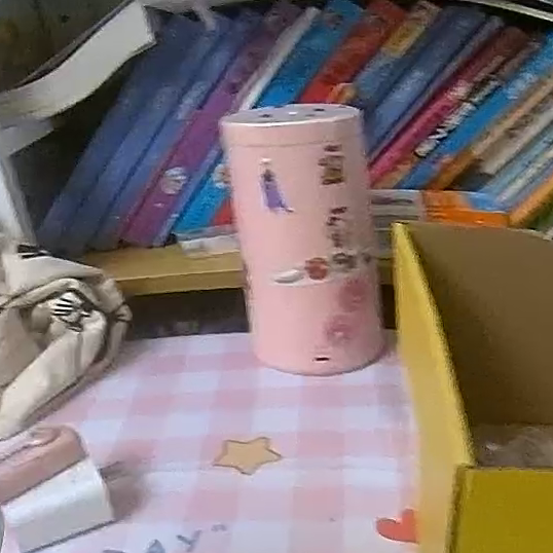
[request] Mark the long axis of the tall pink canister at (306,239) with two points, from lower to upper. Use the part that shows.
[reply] (320,374) and (287,105)
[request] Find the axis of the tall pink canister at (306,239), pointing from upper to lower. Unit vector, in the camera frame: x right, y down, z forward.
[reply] [0.10, 0.93, 0.34]
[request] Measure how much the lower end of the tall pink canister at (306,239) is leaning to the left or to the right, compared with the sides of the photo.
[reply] 7 deg to the right
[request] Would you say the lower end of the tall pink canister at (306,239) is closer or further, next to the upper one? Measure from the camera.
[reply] Further
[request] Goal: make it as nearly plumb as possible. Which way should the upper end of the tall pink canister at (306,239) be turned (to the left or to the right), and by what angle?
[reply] 0 deg
